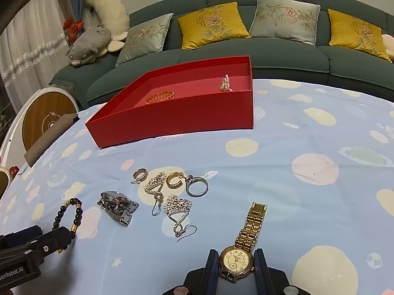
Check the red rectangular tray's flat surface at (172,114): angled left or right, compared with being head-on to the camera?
left
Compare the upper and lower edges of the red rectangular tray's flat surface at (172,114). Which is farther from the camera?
the lower edge
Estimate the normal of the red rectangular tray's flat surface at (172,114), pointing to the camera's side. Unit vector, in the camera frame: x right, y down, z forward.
(-0.17, 0.64, -0.75)
